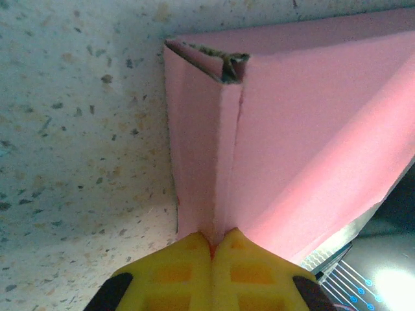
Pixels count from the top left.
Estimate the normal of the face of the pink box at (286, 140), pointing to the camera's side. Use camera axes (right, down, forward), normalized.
x=0.53, y=0.56, z=-0.63

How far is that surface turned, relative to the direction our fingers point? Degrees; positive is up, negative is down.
-15

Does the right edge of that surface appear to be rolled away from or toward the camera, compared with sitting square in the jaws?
away

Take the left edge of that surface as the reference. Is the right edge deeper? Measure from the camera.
yes

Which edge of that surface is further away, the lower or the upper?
lower

